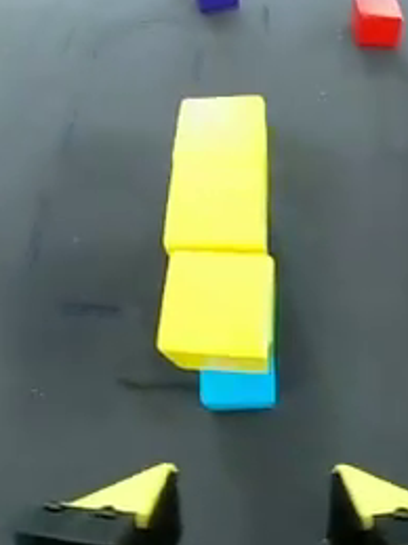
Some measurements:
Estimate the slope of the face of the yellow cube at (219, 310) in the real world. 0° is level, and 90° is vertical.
0 degrees

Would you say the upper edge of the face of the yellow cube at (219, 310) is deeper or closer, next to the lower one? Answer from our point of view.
Deeper

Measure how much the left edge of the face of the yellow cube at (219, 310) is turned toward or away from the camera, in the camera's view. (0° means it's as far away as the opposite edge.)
8 degrees away

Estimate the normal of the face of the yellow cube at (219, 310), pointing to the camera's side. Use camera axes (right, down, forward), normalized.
(-0.16, -0.37, -0.92)

